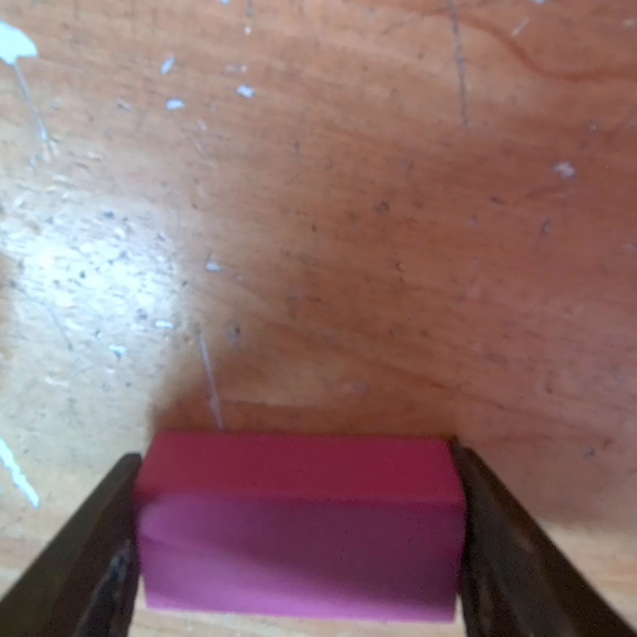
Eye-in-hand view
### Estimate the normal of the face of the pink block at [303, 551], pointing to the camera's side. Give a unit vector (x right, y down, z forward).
[0.01, 0.41, -0.91]

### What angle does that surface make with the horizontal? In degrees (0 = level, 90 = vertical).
5 degrees

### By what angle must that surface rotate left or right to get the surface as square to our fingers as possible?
Turn it 2 degrees right

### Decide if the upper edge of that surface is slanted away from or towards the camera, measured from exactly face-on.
Towards the camera

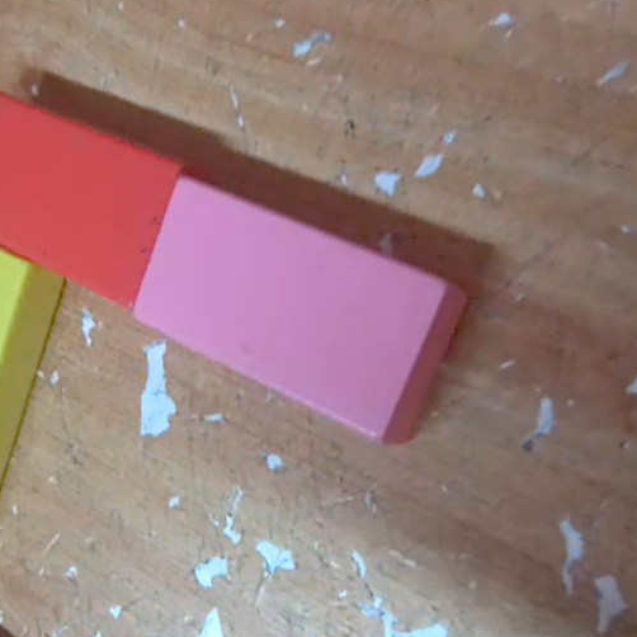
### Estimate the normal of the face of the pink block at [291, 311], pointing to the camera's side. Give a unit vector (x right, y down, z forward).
[-0.39, -0.14, -0.91]

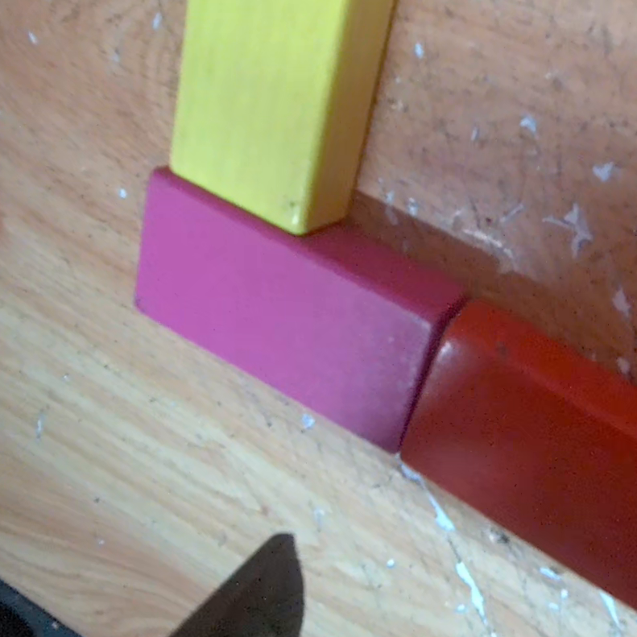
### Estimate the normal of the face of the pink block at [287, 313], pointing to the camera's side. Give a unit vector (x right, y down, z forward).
[-0.58, 0.32, -0.74]

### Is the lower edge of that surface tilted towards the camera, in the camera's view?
No

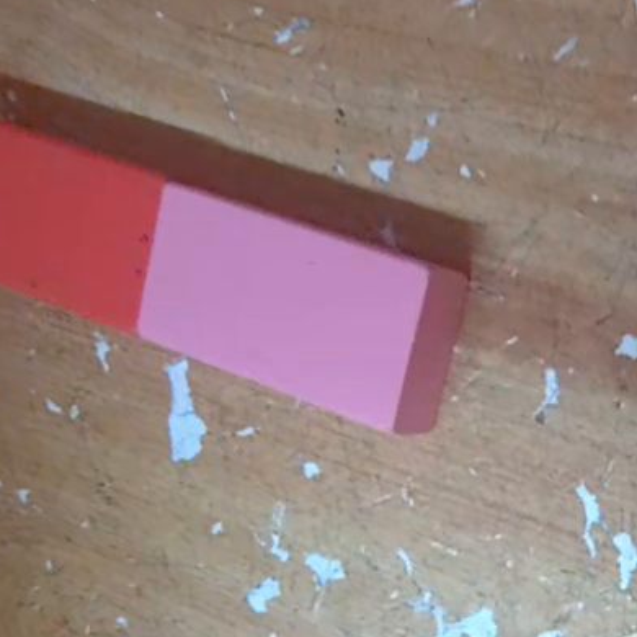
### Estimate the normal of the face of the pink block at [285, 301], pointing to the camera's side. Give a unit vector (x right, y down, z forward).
[-0.57, -0.07, -0.82]

